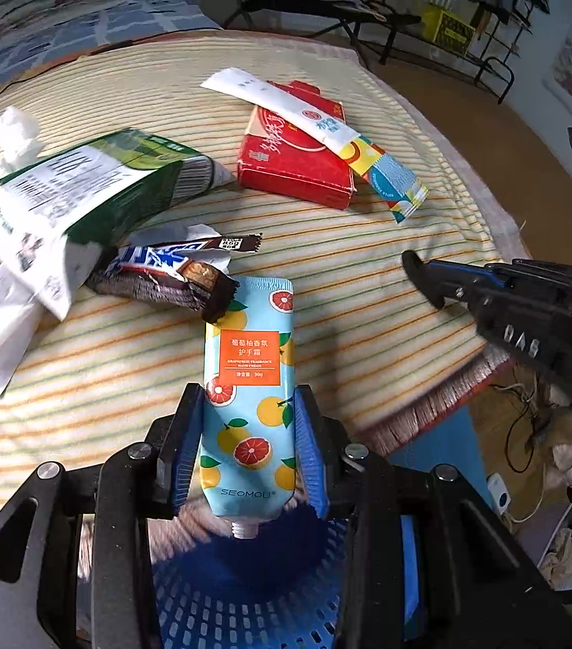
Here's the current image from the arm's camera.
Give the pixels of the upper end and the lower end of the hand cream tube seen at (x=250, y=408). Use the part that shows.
(x=256, y=277) and (x=242, y=538)
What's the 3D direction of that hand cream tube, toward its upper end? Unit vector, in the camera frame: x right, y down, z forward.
[0.00, -0.93, 0.36]
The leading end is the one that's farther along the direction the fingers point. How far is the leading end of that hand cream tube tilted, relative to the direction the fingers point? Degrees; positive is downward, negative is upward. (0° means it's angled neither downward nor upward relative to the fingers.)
-52
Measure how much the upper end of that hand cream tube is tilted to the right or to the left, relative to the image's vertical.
3 deg right.
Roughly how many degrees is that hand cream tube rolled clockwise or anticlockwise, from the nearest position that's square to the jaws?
4 deg clockwise.
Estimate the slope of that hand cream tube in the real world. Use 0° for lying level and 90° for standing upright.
1 deg.
